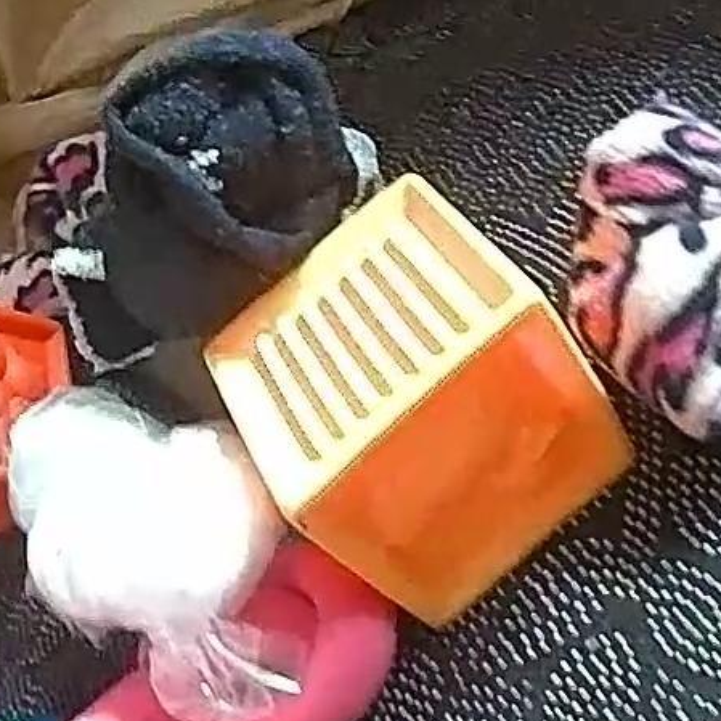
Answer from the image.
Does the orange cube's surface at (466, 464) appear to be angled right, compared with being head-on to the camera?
Yes.
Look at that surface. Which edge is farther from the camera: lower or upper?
Lower.
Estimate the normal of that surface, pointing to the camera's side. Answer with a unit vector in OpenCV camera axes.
[0.37, 0.52, -0.77]
